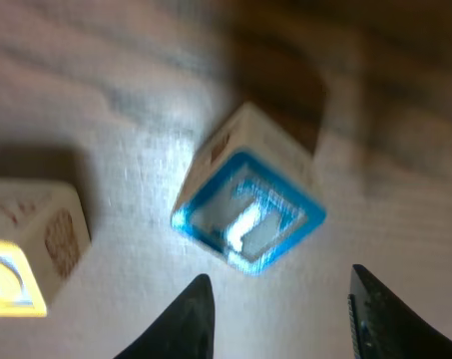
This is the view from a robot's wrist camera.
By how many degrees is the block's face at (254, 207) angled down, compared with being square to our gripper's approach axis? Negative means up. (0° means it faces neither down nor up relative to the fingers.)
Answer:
4
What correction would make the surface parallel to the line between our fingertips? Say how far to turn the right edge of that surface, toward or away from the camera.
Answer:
turn it toward the camera by 3 degrees
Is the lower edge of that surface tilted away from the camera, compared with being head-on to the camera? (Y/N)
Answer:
Y
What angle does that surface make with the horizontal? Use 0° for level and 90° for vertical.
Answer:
2 degrees
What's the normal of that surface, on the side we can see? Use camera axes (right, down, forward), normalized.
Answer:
(-0.08, 0.49, -0.87)
